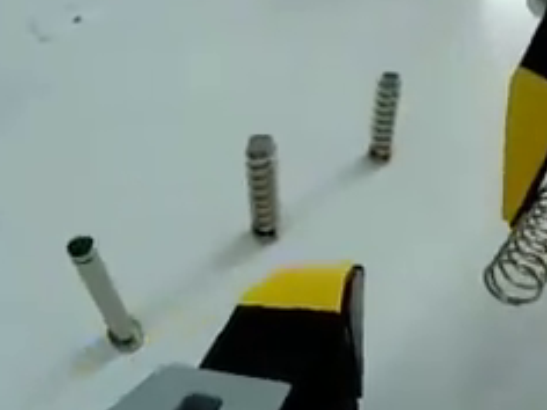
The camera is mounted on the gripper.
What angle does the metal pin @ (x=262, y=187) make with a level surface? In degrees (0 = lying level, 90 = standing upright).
88°.
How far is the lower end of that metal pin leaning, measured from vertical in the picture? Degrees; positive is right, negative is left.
3
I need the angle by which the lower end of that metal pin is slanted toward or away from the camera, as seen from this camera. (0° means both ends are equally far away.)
43° away.
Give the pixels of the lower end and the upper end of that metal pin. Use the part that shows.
(x=266, y=239) and (x=260, y=135)
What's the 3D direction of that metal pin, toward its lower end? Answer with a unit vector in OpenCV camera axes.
[0.01, 0.72, 0.69]
